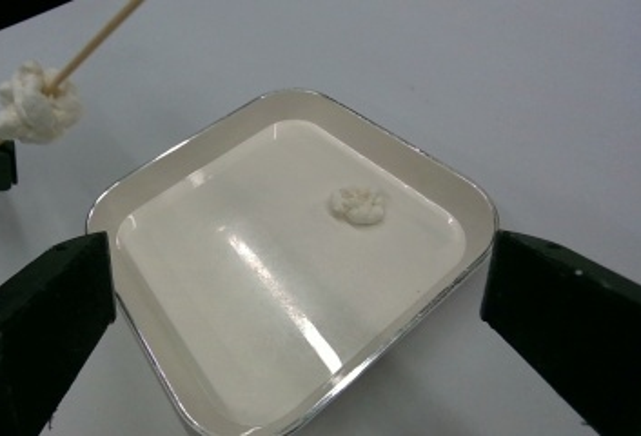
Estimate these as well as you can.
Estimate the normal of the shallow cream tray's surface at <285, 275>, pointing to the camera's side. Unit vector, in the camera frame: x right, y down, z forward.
[-0.06, -0.62, -0.78]
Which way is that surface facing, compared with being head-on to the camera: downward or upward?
up
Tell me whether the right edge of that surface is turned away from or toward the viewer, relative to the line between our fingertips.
toward
